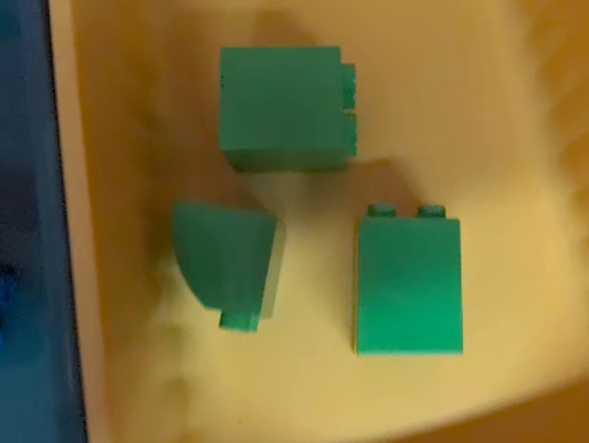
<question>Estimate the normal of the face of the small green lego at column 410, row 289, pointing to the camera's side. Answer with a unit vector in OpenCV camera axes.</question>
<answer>[-0.05, -0.17, -0.98]</answer>
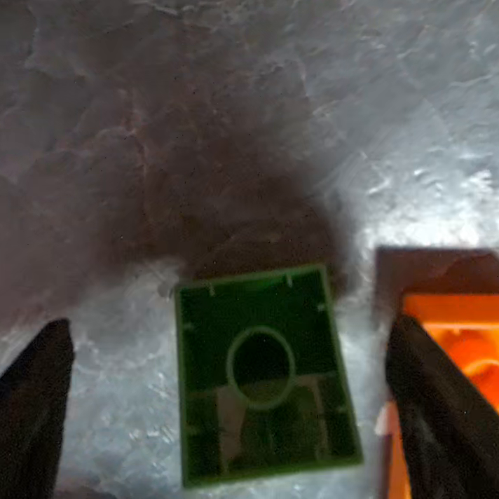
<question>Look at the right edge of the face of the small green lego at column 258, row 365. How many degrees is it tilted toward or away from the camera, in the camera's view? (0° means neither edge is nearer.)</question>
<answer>4 degrees toward the camera.</answer>
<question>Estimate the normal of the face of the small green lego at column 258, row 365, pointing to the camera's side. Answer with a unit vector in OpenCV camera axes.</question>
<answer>[-0.08, -0.10, -0.99]</answer>
